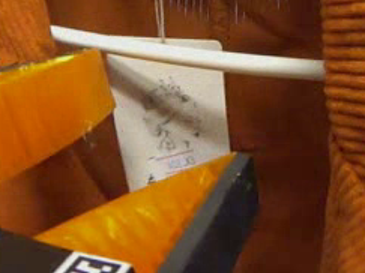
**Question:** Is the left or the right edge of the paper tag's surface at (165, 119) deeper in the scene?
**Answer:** left

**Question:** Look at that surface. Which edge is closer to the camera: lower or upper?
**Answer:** upper

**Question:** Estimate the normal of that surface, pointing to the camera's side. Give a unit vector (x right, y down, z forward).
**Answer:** [-0.20, 0.43, -0.88]

